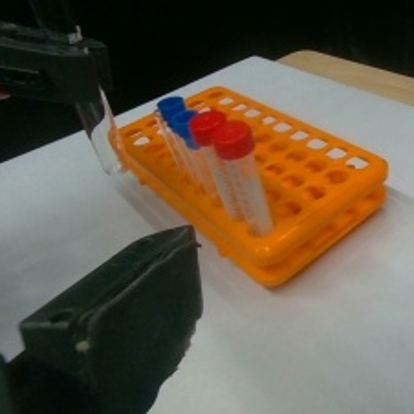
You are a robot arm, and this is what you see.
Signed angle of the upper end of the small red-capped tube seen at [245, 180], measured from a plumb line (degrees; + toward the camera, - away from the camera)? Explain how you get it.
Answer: Ends: upper [226, 122]; lower [263, 235]
Axis, lower to upper (right, down, forward): x=-0.29, y=-0.70, z=-0.66
Up: x=-0.31, y=-0.75, z=-0.58
Result: 5
